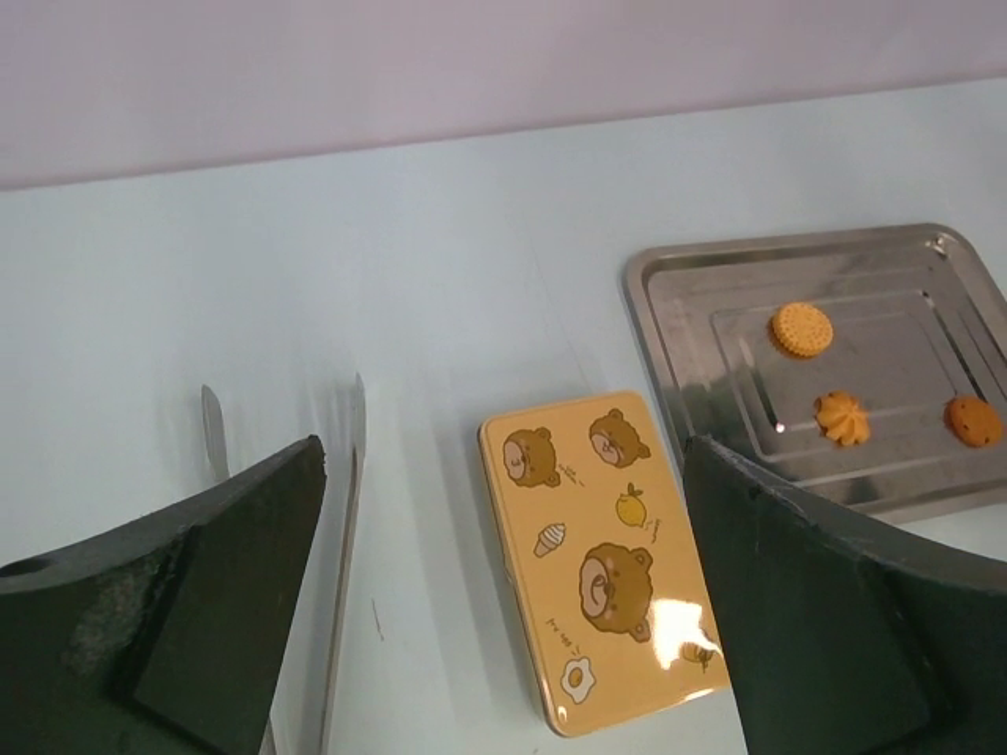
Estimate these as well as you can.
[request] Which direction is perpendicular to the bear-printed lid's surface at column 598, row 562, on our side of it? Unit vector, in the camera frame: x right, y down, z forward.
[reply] x=0.14, y=-0.42, z=-0.90
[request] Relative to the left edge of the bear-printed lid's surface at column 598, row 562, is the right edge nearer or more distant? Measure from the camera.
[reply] More distant.
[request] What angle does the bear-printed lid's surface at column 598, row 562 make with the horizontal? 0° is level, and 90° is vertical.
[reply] 2 degrees.
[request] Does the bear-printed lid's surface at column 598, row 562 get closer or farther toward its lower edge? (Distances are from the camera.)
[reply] Closer.
